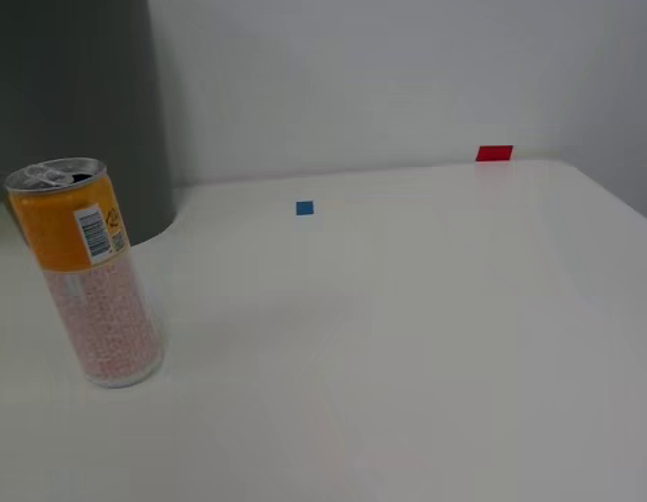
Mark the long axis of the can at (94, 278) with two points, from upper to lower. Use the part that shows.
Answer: (52, 160) and (132, 384)
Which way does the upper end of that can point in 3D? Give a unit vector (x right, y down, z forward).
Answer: [-0.05, -0.90, -0.44]
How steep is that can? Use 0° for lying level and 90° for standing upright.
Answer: 89 degrees.
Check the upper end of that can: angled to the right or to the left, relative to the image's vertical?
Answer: To the left.
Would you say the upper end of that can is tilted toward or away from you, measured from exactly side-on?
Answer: Toward me.
